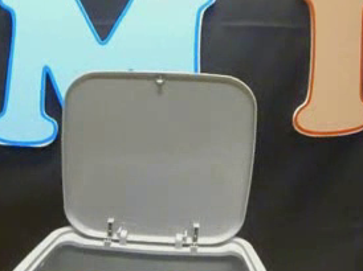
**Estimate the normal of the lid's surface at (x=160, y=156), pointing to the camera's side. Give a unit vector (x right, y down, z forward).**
x=-0.04, y=0.27, z=-0.96

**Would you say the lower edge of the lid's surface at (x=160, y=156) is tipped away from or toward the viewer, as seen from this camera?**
away from the viewer

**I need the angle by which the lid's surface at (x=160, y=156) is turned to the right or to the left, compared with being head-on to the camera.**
to the left by 5°

